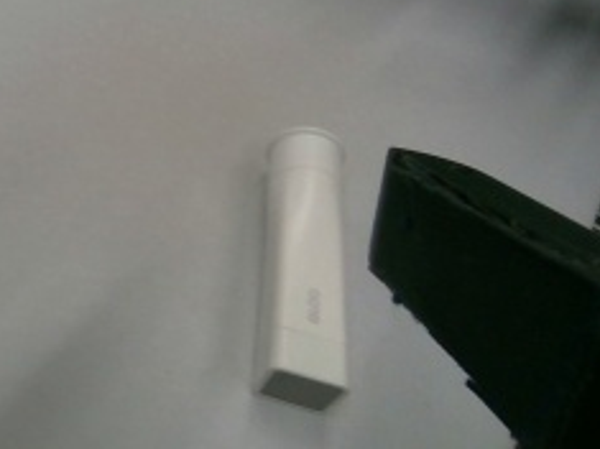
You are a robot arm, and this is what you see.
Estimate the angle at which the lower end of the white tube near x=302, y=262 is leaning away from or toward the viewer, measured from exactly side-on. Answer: 36 degrees toward
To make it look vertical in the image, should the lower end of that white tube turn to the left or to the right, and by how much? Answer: 0 degrees
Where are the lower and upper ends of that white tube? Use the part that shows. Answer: x=303, y=407 and x=302, y=128
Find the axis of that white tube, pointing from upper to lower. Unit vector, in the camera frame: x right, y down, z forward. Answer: (-0.02, 0.79, -0.61)
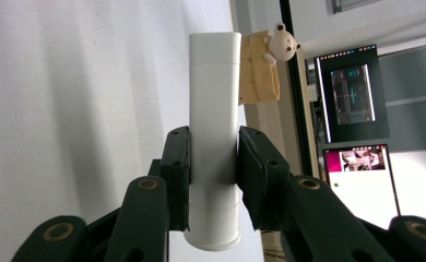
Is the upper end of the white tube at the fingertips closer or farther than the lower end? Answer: Closer
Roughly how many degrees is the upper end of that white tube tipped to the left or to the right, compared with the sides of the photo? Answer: 0 degrees
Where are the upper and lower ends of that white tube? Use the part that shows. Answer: x=213, y=33 and x=214, y=250
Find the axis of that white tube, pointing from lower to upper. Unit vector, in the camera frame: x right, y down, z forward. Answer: (-0.01, -0.98, -0.20)
